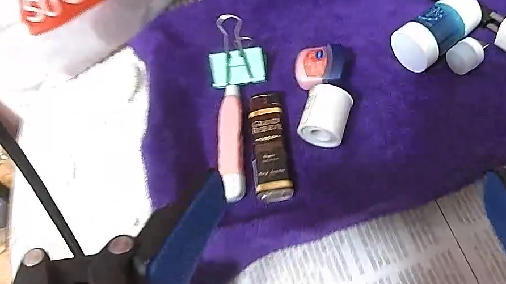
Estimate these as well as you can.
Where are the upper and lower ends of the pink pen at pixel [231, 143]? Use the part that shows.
[230, 84] and [233, 201]
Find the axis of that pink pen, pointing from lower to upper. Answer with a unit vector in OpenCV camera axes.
x=-0.05, y=-0.87, z=0.49
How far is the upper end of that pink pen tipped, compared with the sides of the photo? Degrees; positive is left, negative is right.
2
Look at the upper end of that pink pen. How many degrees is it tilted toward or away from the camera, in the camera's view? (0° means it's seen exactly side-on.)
away by 30°
